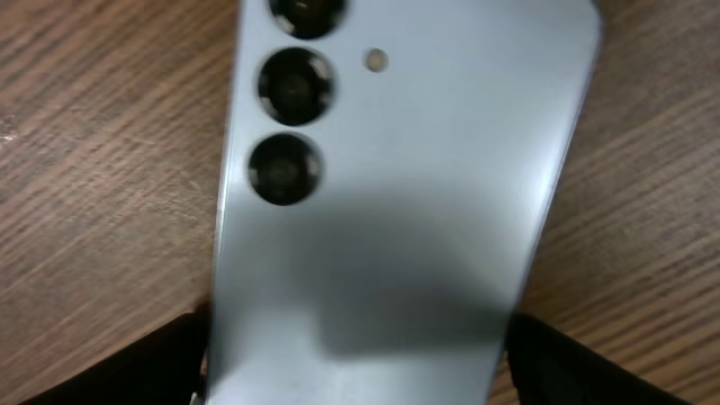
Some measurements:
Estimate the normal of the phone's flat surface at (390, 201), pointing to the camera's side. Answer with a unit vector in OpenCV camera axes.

(0.04, 0.22, -0.97)

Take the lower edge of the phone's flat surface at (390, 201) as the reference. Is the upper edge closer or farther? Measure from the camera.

closer

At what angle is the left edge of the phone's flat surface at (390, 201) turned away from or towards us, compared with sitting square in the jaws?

2° towards

